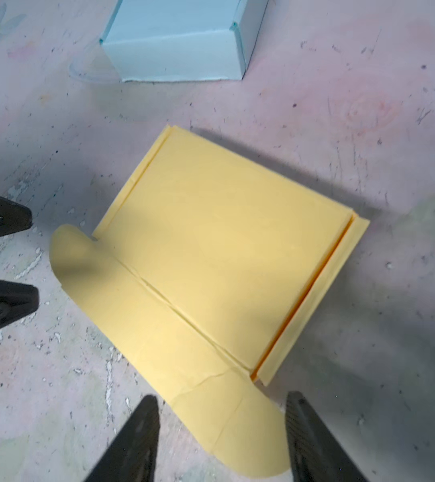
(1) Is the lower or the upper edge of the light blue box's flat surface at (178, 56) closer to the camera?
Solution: the upper edge
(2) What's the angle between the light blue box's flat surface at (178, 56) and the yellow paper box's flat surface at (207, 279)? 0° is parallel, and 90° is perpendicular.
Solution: 83°
